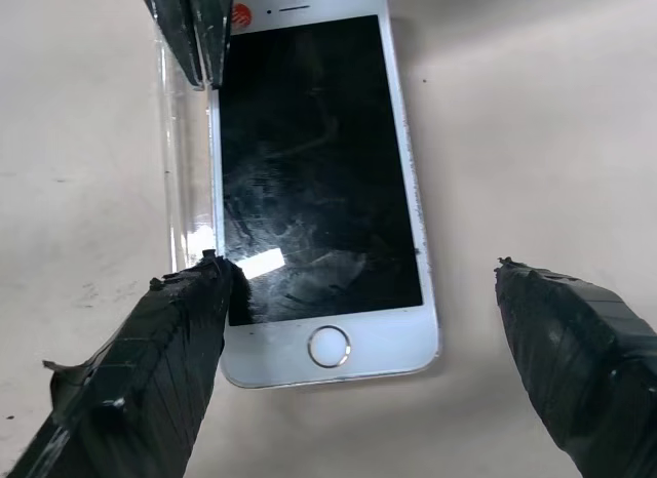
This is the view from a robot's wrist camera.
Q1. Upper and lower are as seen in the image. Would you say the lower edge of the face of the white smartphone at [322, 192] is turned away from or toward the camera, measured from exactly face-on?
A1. Toward the camera

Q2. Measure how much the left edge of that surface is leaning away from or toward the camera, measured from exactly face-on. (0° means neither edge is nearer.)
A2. 4 deg away from the camera

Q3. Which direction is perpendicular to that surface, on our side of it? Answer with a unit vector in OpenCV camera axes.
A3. x=-0.05, y=-0.25, z=-0.97

